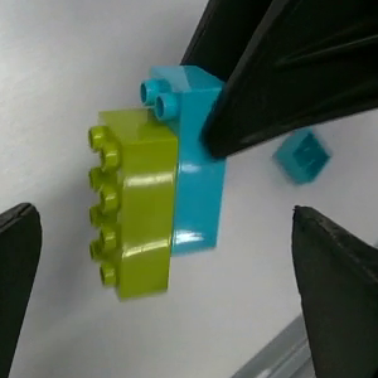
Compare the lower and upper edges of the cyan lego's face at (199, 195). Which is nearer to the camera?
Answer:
Upper
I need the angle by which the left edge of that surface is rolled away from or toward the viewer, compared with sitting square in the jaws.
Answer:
Toward by 21°
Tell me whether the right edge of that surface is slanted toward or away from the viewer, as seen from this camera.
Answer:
Away
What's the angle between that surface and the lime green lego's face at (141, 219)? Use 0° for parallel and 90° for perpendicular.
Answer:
1°
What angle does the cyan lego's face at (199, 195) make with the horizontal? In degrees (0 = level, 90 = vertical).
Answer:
26°
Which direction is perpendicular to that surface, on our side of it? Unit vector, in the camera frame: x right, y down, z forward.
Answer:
x=0.36, y=0.41, z=-0.84
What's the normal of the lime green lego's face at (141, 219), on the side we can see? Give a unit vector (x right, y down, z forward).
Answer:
x=0.36, y=0.42, z=-0.84
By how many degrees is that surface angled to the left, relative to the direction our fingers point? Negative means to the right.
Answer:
-23
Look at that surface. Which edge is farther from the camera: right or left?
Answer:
Right
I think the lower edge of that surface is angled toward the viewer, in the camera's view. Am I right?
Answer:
Nope
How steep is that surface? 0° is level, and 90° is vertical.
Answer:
27°
